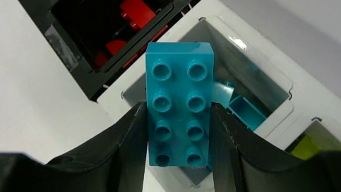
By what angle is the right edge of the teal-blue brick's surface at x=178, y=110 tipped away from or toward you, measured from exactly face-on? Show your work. Normal (right, down, forward): [0.01, 0.36, -0.93]
Result: away from me by 2°
